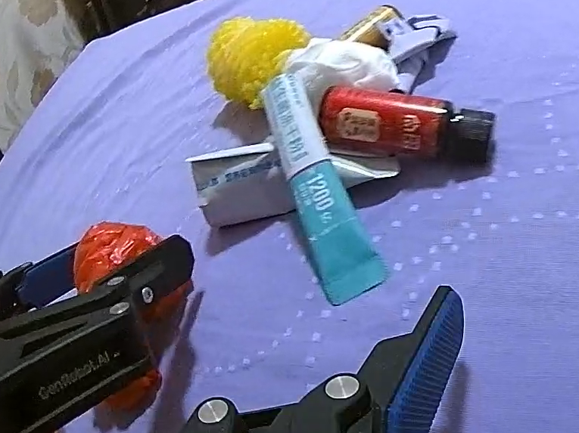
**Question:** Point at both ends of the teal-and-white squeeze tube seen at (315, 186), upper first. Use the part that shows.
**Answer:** (279, 75) and (361, 295)

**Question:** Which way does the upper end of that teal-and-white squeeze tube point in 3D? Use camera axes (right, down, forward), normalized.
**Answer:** (-0.34, -0.88, 0.33)

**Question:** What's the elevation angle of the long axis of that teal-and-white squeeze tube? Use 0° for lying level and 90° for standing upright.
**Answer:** 29 degrees

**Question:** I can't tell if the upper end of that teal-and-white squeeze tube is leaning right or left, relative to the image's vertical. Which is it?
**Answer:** Left

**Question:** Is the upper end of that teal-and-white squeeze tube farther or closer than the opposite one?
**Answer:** Farther

